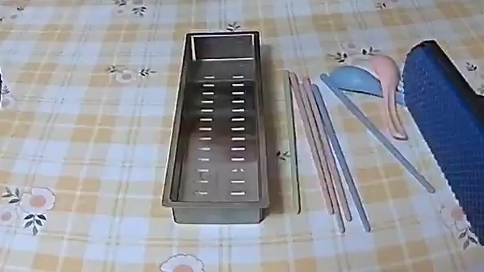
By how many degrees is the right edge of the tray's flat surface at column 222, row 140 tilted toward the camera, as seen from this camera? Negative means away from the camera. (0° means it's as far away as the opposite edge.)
4

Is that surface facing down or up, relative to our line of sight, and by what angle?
Up by 43°

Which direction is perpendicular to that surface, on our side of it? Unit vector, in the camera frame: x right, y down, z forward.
(-0.02, -0.68, -0.73)

